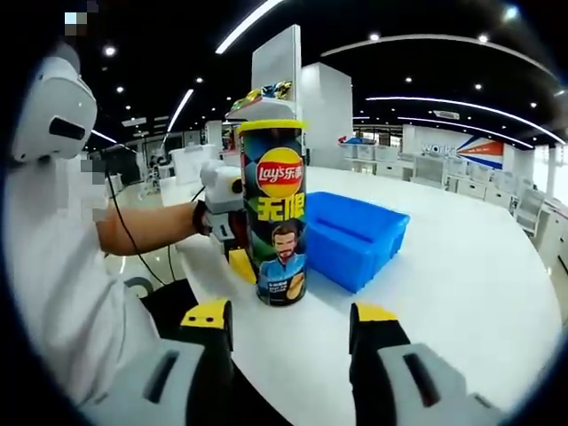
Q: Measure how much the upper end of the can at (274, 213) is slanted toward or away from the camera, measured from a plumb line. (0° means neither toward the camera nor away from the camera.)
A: 1 deg toward
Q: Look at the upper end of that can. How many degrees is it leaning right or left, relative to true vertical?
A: 2 deg left
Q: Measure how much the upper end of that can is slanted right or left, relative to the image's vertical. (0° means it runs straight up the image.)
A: 5 deg left
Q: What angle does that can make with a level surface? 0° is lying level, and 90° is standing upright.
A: 88 deg
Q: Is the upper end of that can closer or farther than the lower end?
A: Closer
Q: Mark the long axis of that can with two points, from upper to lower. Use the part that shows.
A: (267, 120) and (284, 305)
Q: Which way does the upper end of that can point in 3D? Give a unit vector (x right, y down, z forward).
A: [-0.07, -0.93, -0.37]
